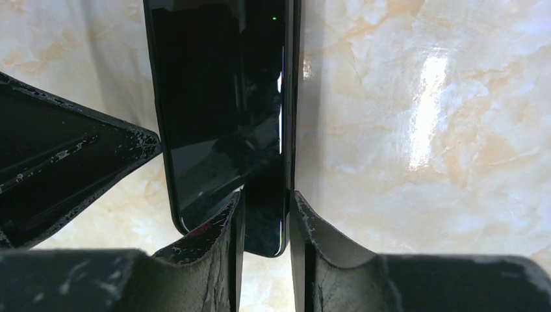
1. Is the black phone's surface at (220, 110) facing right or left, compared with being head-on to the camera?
left
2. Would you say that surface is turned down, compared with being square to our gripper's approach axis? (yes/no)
no
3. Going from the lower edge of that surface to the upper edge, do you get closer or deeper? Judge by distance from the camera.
closer
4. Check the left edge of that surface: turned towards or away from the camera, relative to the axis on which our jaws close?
away
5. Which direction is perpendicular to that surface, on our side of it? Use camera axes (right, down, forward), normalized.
(-0.23, 0.34, -0.91)
